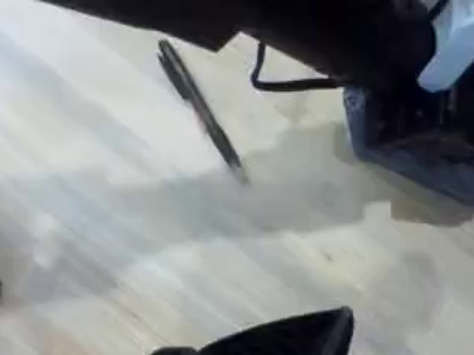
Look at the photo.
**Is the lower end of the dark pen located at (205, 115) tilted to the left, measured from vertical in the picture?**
No.

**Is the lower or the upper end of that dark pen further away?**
Upper.

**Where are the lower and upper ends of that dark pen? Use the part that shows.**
(247, 182) and (158, 42)

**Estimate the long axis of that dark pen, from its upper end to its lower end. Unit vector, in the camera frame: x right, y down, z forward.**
x=0.45, y=0.78, z=-0.43

